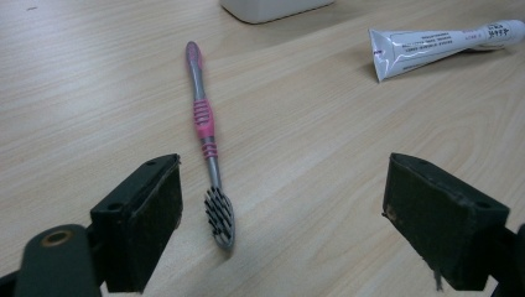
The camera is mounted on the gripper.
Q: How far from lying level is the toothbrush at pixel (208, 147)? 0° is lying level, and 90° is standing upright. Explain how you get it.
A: Ends: upper (190, 41); lower (226, 251)
Axis, lower to upper (right, down, forward): (-0.25, -0.80, 0.54)
Up: (0.12, -0.61, -0.79)
Result: 2 degrees
